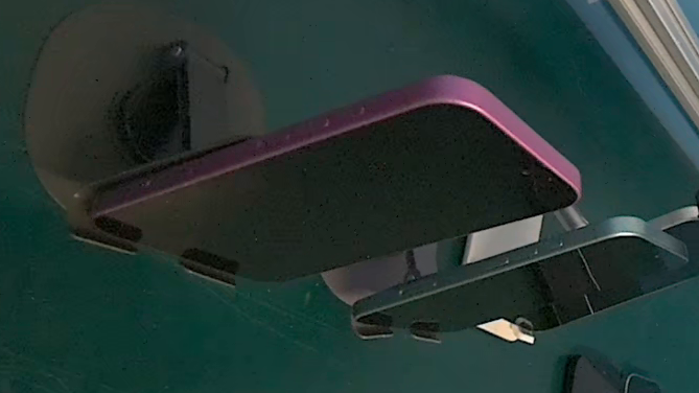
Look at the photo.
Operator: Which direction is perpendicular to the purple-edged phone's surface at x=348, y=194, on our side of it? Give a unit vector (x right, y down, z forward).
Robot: (-0.12, 0.90, -0.42)
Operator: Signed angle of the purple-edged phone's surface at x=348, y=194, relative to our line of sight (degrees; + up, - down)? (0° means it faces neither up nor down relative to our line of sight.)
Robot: -65
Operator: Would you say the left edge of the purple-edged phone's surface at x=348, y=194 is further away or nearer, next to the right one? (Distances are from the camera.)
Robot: Further away
